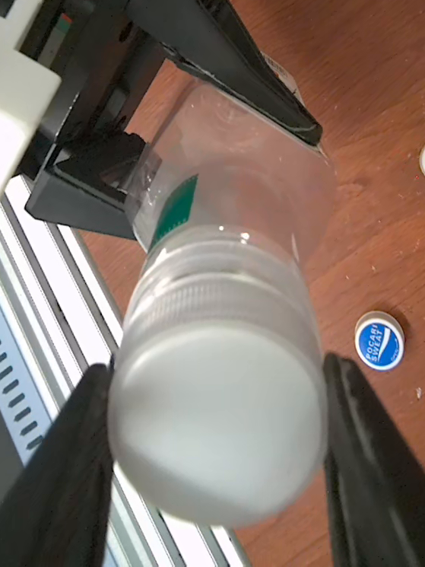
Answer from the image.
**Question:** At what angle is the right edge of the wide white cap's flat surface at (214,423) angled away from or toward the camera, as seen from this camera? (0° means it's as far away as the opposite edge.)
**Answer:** toward by 3°

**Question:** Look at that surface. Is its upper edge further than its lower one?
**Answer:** no

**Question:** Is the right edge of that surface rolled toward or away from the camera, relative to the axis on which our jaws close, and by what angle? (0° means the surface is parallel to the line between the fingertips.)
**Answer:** toward by 1°

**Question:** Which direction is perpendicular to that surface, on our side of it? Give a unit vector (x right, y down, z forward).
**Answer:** (-0.05, 0.36, -0.93)

